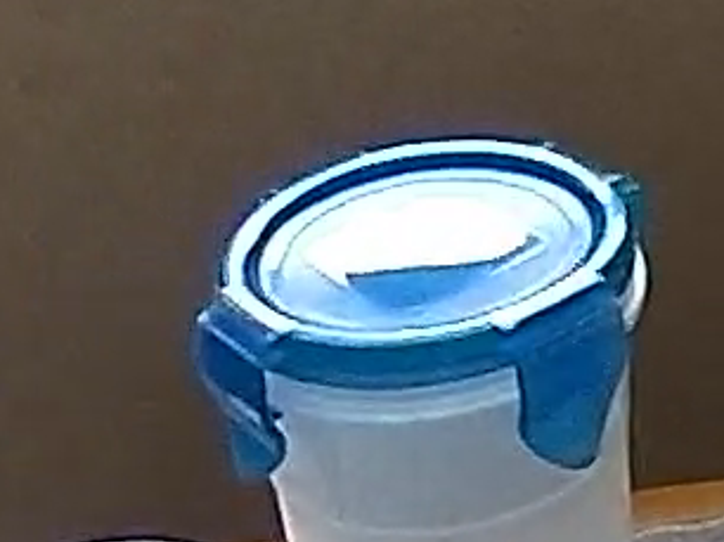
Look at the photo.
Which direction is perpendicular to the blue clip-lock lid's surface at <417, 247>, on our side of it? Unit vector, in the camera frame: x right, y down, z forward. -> [-0.12, -0.88, -0.45]
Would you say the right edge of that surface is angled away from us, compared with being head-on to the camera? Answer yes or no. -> No.
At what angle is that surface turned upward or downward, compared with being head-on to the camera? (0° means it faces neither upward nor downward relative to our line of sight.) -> Up by 63 degrees.
